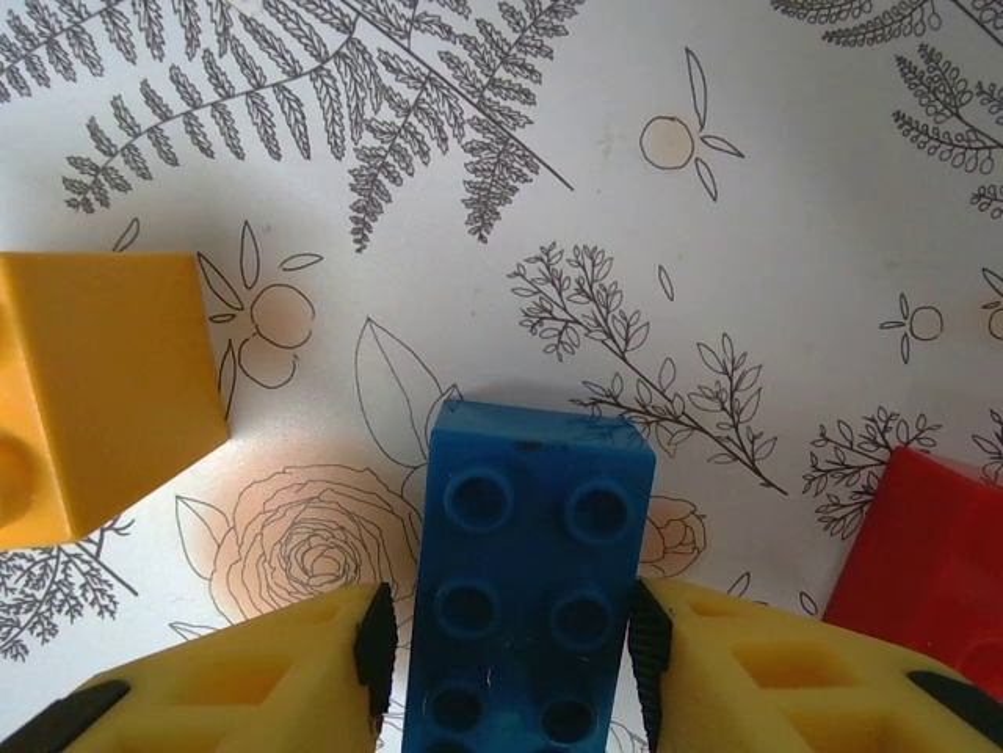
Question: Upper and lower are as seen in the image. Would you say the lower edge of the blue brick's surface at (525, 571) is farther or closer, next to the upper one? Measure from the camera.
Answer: farther

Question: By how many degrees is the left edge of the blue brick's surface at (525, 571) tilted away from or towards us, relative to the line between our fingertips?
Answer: 0°

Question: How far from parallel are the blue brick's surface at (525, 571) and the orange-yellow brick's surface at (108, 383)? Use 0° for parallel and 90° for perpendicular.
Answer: 90°

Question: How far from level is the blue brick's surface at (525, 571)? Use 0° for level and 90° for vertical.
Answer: 1°

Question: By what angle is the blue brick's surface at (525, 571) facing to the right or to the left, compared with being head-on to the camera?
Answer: 2° to the right

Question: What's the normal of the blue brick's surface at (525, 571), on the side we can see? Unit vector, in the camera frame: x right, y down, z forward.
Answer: [0.00, 0.17, -0.98]

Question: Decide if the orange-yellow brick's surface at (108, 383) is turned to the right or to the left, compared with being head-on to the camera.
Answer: to the right

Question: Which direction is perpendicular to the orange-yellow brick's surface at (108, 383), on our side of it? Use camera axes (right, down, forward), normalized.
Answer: [1.00, -0.10, -0.02]

